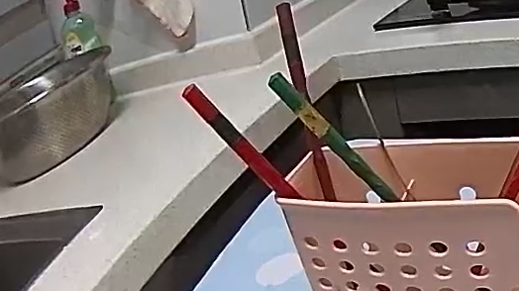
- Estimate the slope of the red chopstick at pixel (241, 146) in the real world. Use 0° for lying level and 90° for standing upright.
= 66 degrees.
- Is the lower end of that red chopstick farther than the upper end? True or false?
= True.
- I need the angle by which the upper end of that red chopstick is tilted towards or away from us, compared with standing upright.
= Towards by 3 degrees.
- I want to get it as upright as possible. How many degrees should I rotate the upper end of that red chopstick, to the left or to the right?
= Turn it right by 24 degrees.
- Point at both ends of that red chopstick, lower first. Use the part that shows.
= (299, 204) and (185, 87)
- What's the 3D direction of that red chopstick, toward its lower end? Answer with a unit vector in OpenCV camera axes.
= (0.65, 0.65, 0.38)
